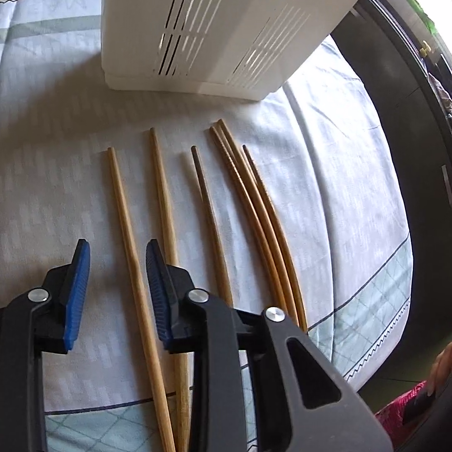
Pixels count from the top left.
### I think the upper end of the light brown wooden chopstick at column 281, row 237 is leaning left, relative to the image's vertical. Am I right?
yes

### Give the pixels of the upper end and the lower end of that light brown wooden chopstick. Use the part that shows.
column 242, row 145 and column 305, row 332

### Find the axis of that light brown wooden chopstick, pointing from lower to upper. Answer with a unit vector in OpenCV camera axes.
[-0.37, -0.93, -0.03]

